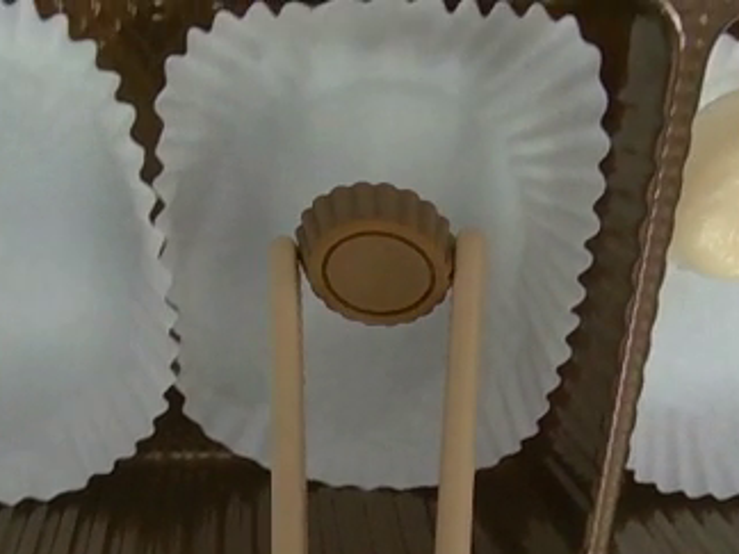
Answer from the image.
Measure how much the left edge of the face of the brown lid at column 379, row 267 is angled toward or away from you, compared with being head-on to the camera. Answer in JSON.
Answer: {"direction": "away", "degrees": 2}
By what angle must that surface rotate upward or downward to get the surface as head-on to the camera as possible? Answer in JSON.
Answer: {"turn": "up", "degrees": 19}
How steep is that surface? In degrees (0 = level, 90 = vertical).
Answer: 11°.
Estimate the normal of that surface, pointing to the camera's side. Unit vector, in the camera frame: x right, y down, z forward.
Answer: x=-0.05, y=0.33, z=-0.94
